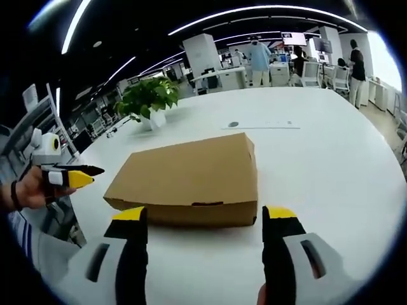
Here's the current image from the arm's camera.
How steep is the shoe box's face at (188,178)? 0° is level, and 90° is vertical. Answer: 1 degree
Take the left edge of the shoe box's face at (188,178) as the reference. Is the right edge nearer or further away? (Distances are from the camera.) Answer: nearer
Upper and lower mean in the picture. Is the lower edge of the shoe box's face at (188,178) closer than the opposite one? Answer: yes
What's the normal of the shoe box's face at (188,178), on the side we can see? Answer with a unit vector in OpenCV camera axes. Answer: [-0.29, -0.77, -0.57]
